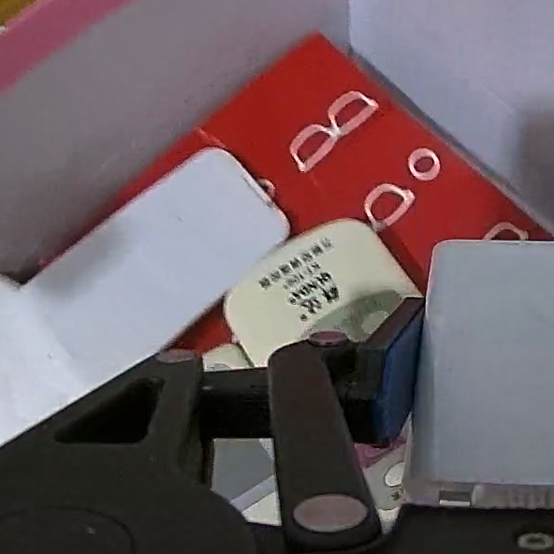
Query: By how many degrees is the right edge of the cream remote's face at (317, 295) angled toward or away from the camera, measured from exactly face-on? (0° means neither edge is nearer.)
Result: 7° toward
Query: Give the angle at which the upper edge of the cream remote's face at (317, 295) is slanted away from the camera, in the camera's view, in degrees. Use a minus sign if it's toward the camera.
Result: 19
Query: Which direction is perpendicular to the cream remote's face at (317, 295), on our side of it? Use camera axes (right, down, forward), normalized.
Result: x=-0.17, y=-0.35, z=-0.92
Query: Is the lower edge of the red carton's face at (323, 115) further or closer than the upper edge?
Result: Closer
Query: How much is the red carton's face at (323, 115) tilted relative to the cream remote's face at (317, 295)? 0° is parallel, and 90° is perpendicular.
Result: 9°
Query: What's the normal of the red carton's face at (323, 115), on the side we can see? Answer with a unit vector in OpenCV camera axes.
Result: x=-0.07, y=-0.24, z=-0.97
